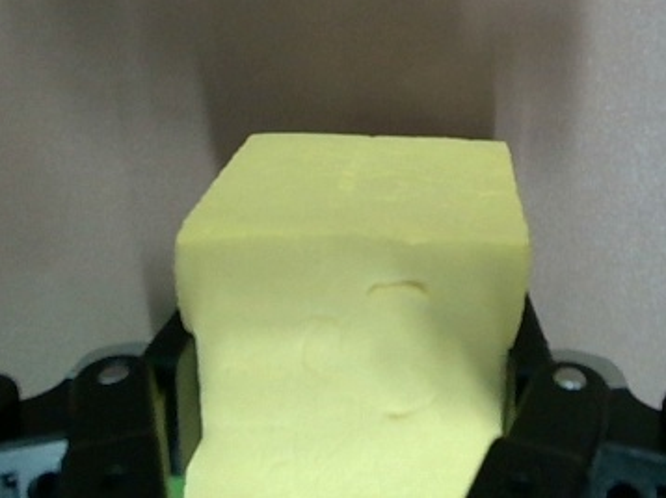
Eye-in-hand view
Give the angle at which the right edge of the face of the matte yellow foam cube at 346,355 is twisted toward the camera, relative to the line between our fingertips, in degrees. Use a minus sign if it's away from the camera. 1
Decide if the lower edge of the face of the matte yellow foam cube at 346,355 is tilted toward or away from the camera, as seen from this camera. Away.
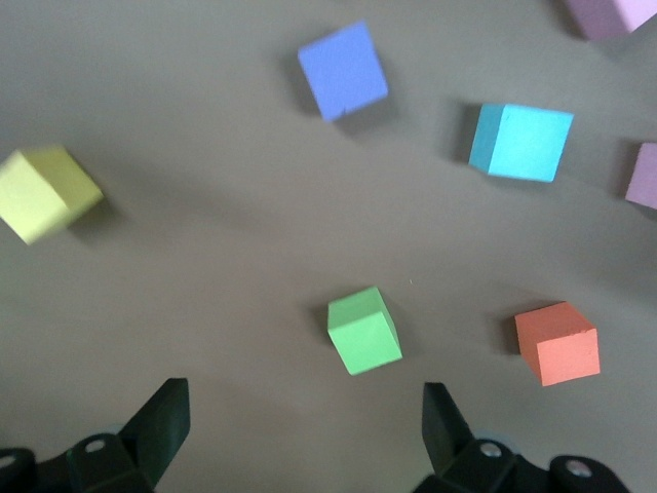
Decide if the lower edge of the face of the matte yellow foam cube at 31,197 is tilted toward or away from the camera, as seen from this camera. Away.
